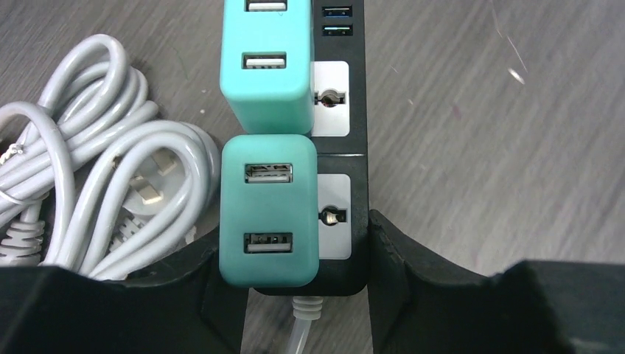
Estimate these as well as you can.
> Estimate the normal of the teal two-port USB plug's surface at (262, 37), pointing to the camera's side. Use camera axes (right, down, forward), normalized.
x=0.00, y=-0.13, z=-0.99
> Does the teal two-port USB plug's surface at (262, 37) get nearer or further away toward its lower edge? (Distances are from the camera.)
Nearer.
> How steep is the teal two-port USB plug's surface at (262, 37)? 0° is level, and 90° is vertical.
6 degrees.
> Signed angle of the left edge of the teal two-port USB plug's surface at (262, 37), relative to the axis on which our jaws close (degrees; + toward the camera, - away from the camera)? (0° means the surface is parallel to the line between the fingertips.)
0
